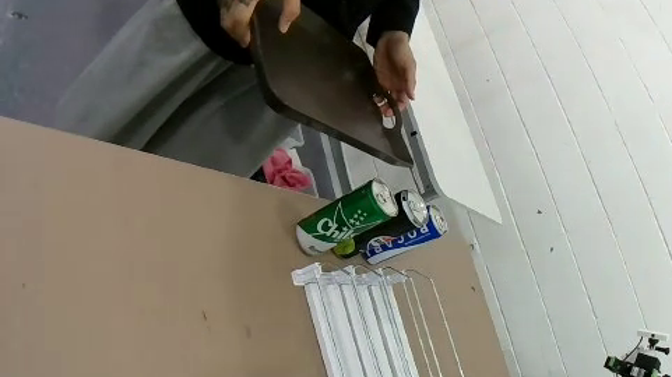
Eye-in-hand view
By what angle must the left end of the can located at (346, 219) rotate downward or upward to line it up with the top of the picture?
turn it 29 degrees up
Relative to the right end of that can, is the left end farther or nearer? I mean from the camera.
farther
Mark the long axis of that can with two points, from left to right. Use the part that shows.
(300, 244) and (392, 194)
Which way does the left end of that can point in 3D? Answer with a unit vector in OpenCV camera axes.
x=-0.76, y=0.44, z=0.47
